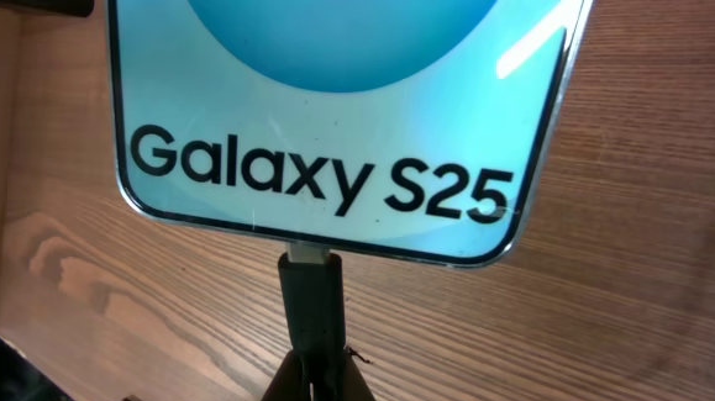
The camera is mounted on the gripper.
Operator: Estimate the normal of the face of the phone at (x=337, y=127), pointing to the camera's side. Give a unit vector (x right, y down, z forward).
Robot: [-0.05, 0.25, -0.97]
